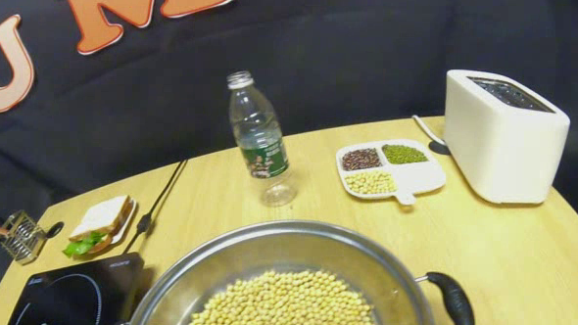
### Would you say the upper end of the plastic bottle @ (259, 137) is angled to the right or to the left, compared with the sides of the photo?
left

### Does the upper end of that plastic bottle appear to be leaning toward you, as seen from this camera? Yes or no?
yes

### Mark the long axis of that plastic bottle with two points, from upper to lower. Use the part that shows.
(237, 72) and (281, 204)

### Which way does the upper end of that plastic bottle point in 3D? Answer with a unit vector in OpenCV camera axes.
[-0.22, -0.90, -0.38]

